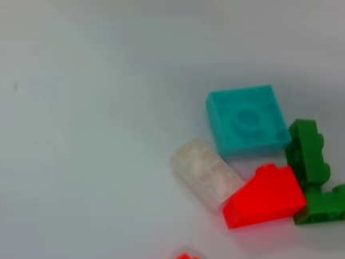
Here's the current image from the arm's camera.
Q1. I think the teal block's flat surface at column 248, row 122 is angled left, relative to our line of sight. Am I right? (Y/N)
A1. N

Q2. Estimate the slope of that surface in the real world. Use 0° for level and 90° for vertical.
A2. 2°

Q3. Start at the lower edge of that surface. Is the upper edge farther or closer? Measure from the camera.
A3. farther

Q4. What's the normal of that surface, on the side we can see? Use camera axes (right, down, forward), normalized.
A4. x=0.20, y=-0.46, z=-0.86

